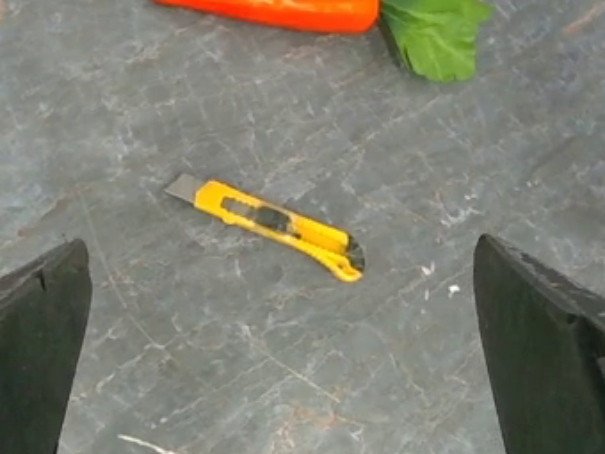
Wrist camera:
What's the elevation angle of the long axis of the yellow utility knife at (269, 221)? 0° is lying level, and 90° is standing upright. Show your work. Ends: right (367, 262); left (170, 180)
Axis, left to right (right, down, forward): (0.91, 0.38, 0.18)
Up: (0.30, -0.25, -0.92)
Result: 1 degree
